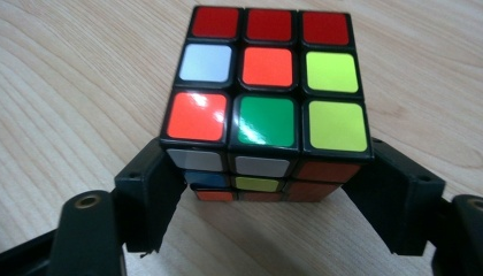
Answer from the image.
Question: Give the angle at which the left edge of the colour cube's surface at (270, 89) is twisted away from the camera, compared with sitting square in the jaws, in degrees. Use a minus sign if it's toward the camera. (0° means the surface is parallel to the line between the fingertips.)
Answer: 2

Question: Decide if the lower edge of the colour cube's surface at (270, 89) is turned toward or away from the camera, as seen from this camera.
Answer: Toward.

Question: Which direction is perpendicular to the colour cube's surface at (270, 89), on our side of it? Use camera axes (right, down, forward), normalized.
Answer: x=-0.02, y=-0.39, z=-0.92

